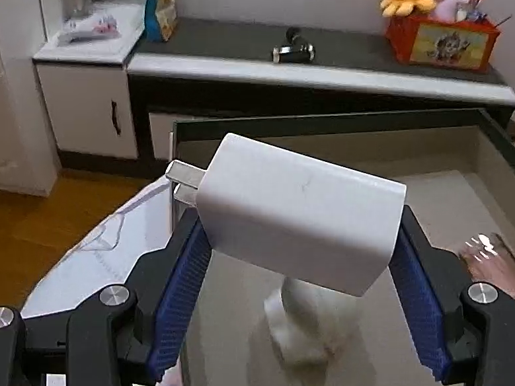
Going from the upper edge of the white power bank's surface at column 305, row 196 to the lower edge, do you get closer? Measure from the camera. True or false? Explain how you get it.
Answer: Normal (right, down, forward): (-0.02, -0.45, -0.89)
Result: True
